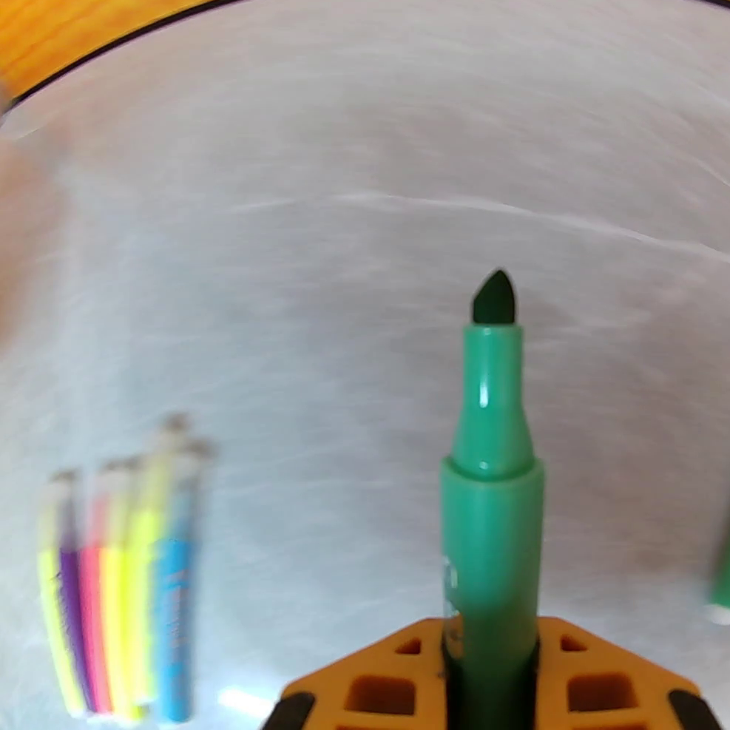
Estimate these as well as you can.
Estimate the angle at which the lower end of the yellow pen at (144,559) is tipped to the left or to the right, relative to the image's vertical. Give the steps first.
Ends: lower (142,704); upper (168,412)
Result: to the left by 5 deg

